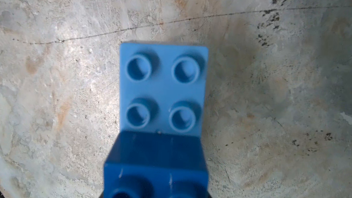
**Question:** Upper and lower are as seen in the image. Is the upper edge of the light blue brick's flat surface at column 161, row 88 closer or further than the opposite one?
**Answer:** Closer.

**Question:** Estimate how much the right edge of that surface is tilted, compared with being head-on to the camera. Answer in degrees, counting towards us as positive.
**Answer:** 0

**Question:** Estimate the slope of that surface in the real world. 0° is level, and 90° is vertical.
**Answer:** 7 degrees.

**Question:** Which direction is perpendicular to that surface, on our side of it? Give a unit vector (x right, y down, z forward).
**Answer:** x=0.07, y=0.19, z=-0.98

